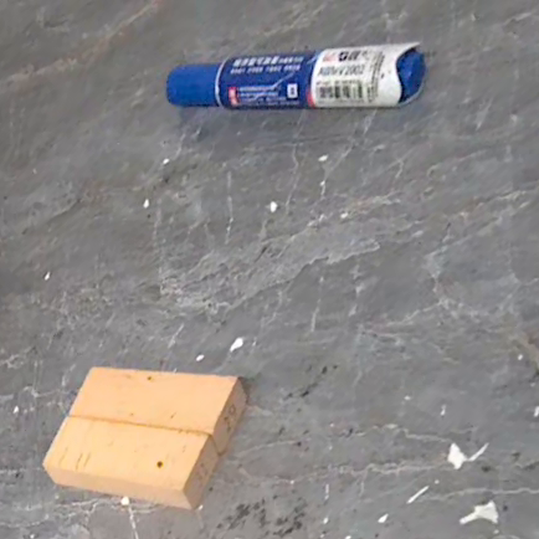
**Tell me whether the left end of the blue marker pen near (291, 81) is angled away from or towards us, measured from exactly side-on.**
away from us

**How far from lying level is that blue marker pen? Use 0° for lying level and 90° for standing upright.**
1 degree

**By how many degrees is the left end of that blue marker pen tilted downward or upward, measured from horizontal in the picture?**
downward by 4 degrees

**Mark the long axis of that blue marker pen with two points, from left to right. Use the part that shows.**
(166, 89) and (425, 72)

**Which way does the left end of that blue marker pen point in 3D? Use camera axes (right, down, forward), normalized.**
x=-0.82, y=-0.13, z=0.55

